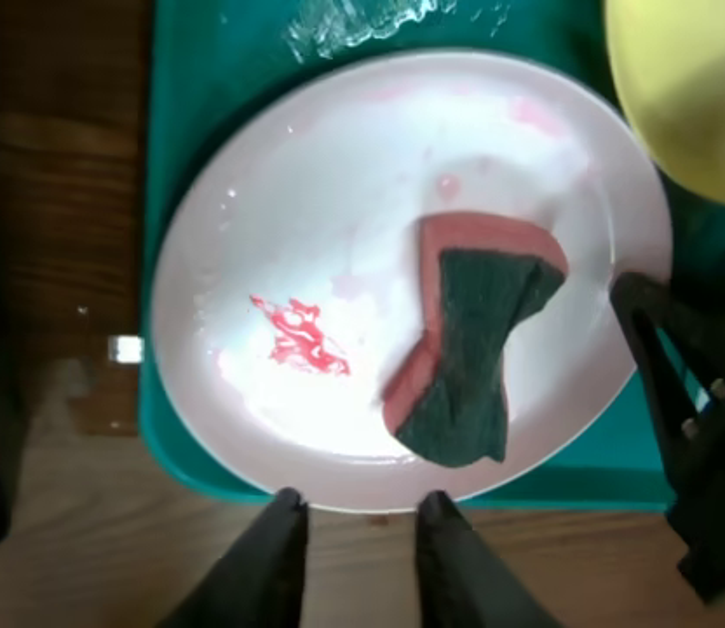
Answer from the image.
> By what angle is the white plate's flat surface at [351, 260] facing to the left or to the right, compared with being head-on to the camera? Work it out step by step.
Normal (right, down, forward): x=0.17, y=0.51, z=-0.84
Result: 9 deg to the right
